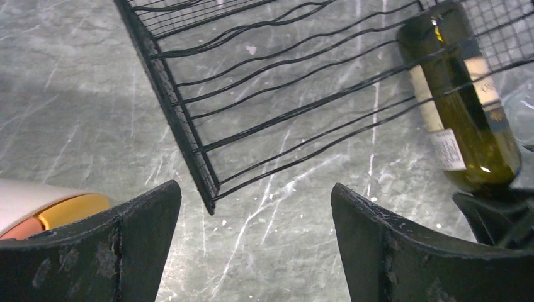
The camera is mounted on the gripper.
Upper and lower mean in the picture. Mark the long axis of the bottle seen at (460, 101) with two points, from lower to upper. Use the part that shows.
(492, 196) and (428, 8)
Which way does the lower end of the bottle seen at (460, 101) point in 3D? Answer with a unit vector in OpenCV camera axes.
[0.28, 0.96, -0.07]
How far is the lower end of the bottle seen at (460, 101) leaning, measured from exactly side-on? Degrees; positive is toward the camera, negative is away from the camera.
2
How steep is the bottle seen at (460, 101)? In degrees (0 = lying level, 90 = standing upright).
6°.
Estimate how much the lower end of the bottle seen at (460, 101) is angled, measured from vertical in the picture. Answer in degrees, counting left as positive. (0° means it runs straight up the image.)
-19
